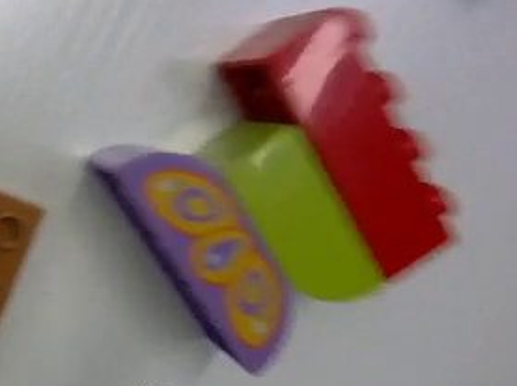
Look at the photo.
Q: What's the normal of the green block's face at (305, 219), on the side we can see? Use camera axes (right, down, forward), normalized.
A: x=0.40, y=0.14, z=-0.91
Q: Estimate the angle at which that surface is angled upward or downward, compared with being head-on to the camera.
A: Down by 11°.
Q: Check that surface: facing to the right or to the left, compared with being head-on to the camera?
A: Right.
